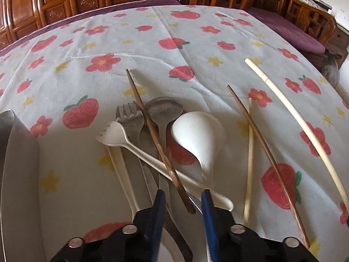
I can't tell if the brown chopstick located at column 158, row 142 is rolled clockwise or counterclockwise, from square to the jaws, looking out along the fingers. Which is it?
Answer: counterclockwise
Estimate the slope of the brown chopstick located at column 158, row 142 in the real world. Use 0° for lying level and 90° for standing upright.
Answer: 4 degrees
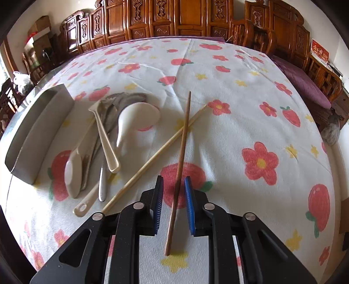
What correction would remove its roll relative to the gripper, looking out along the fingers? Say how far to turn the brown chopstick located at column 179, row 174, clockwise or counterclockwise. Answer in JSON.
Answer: {"turn": "counterclockwise", "degrees": 12}
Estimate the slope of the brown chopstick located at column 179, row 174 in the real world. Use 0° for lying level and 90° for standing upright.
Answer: 0 degrees
